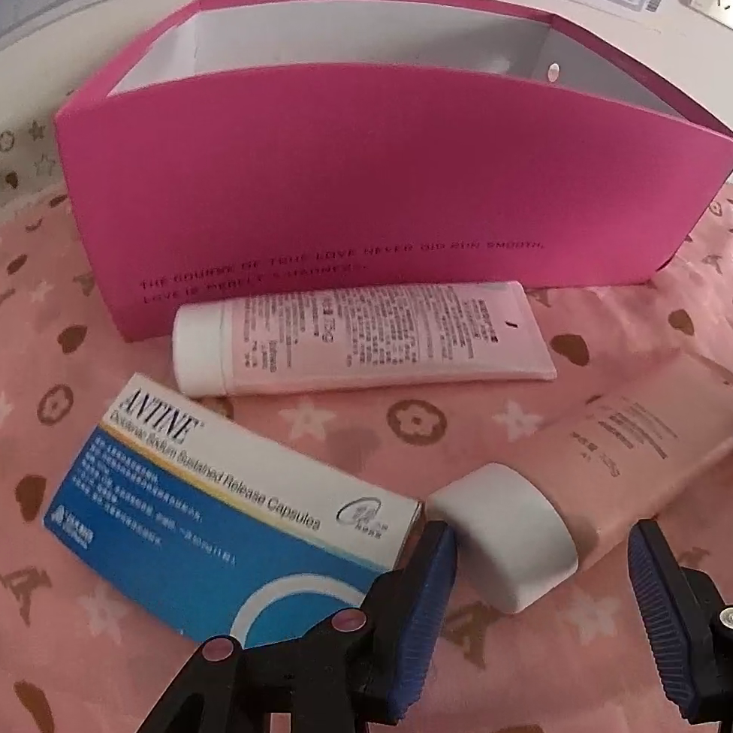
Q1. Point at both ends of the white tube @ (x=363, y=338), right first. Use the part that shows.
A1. (x=556, y=333) and (x=173, y=354)

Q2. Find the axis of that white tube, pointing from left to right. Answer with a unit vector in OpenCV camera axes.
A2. x=0.97, y=-0.06, z=0.25

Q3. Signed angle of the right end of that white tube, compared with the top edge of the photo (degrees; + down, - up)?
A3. -3

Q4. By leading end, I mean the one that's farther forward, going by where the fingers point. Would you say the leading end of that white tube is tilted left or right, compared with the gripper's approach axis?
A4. right

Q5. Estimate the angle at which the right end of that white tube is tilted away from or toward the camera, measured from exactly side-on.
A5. 17° away

